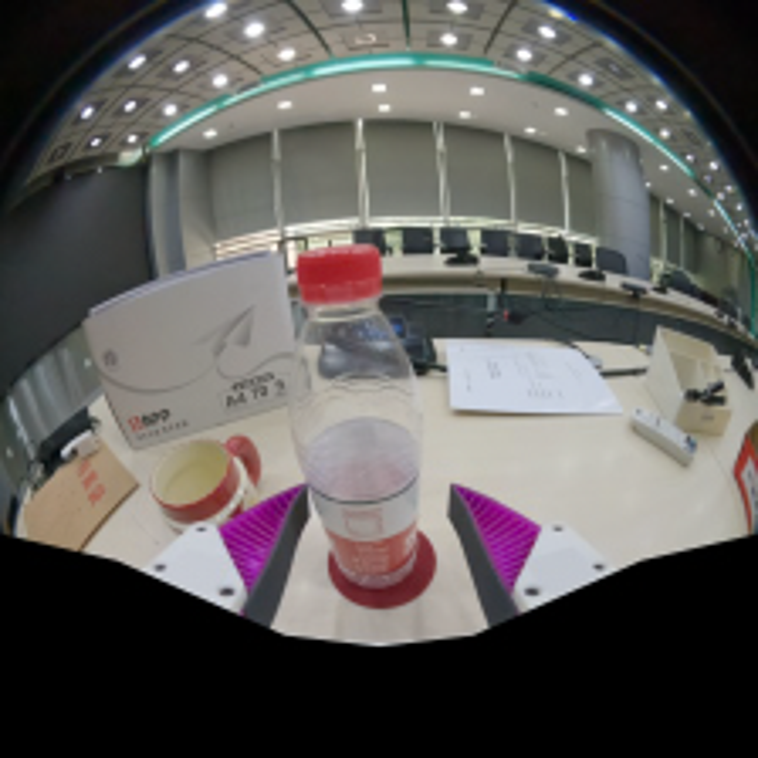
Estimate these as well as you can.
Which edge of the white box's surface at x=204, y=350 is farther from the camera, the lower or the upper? lower
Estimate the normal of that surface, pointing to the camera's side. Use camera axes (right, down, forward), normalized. (0.46, 0.42, -0.78)
